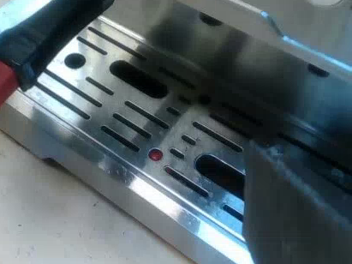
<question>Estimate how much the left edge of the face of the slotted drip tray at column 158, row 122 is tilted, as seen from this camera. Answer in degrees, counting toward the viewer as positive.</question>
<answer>3</answer>
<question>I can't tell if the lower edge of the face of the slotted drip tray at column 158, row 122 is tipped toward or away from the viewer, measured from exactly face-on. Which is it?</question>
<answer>toward</answer>
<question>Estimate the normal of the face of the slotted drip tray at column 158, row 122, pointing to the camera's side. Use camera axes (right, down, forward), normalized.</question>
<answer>(0.07, -0.57, -0.82)</answer>
